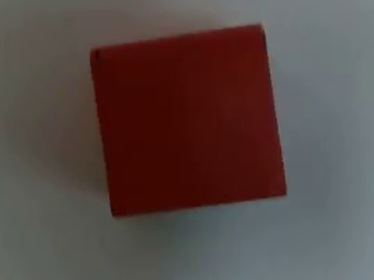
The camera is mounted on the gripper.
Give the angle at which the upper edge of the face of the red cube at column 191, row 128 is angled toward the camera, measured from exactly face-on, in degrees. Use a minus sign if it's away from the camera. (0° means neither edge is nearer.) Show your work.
Normal (right, down, forward): [0.10, 0.03, -0.99]
Result: 1
